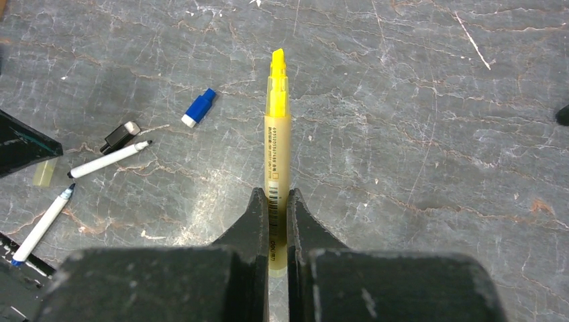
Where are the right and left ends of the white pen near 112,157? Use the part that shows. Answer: 152,141 and 68,176
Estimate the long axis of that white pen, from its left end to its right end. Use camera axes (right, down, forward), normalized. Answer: x=0.92, y=-0.39, z=0.03
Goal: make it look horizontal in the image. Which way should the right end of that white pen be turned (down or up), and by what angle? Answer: turn it down by 23 deg
